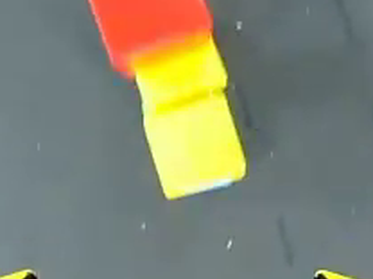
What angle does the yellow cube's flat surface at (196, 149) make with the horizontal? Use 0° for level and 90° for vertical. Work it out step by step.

Normal (right, down, forward): x=0.03, y=0.10, z=-0.99
Up: x=-0.01, y=0.01, z=-1.00
Result: 6 deg

